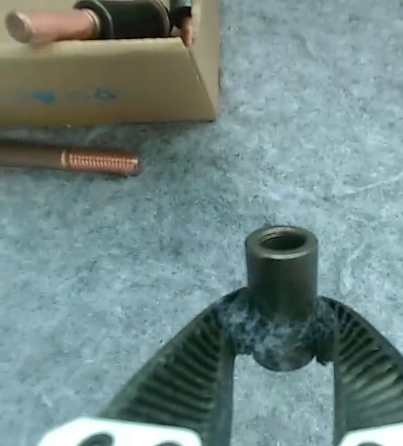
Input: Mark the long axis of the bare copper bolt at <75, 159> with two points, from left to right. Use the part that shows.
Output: <0, 155> and <141, 164>
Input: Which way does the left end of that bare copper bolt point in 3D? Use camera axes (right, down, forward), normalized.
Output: x=-0.97, y=-0.06, z=0.22
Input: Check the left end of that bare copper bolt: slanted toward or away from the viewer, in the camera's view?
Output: Away
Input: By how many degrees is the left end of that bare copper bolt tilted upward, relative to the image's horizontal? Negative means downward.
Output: 3
